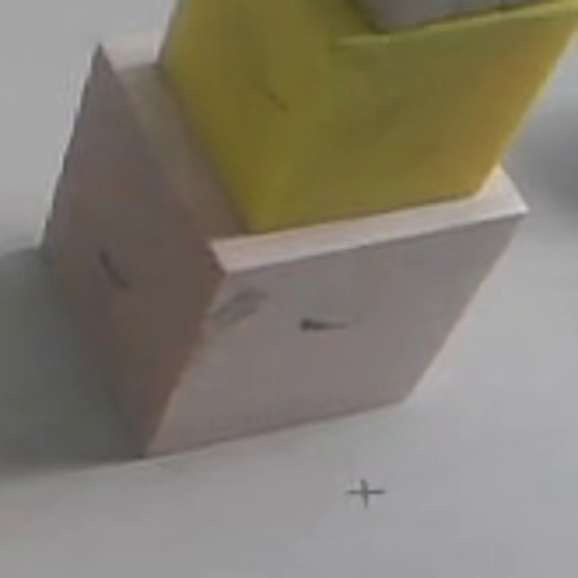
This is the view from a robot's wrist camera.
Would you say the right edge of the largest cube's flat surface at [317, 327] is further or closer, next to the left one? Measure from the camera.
Further

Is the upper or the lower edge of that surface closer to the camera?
The upper edge

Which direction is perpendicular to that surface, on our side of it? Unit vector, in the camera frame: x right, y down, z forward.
(0.42, 0.76, -0.50)

